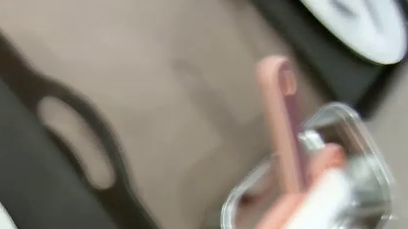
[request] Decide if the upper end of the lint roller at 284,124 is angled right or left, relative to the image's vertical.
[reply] Left.
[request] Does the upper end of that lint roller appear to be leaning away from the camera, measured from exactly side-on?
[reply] No.
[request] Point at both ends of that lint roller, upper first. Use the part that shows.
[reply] 269,56 and 295,192
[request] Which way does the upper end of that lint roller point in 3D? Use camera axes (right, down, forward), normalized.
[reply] x=-0.29, y=-0.83, z=-0.47
